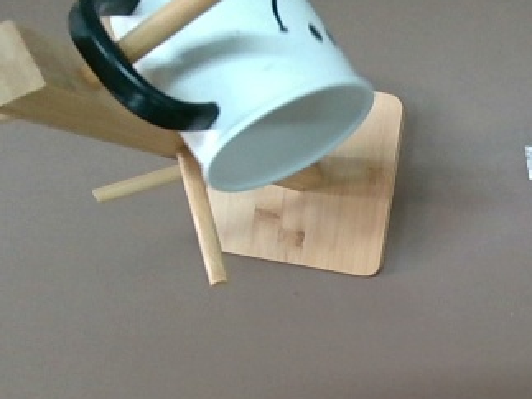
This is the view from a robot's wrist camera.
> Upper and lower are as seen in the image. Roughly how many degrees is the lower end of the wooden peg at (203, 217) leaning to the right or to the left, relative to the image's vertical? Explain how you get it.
Ends: lower (219, 283); upper (185, 148)
Result: 14° right
